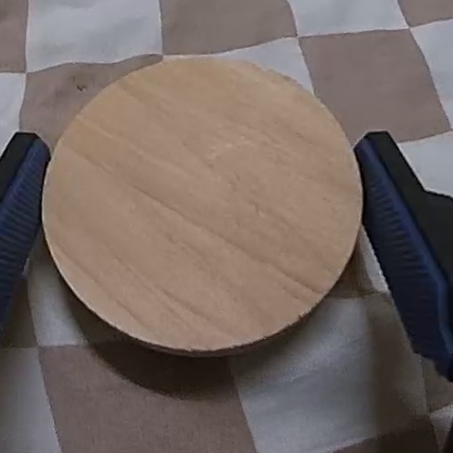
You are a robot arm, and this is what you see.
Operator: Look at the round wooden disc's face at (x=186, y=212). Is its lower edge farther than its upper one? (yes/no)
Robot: no
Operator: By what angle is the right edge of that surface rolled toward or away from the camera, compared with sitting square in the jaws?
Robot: toward the camera by 3°
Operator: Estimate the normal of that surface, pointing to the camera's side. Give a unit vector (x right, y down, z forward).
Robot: x=0.02, y=-0.25, z=-0.97
